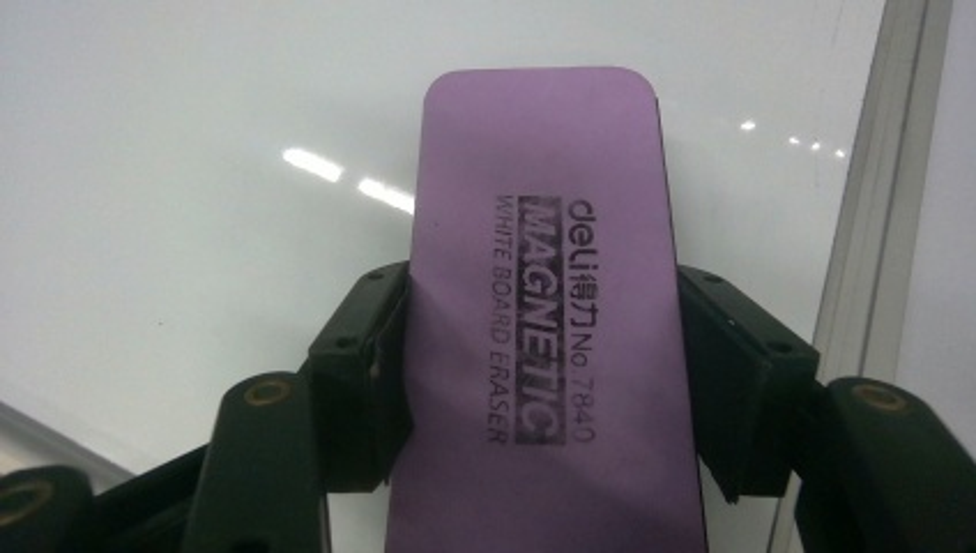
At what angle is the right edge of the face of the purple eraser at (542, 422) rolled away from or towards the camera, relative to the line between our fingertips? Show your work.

Normal (right, down, forward): x=-0.07, y=-0.28, z=-0.96
Line between the fingertips: x=1.00, y=0.01, z=0.01
Result: Towards by 4 degrees.

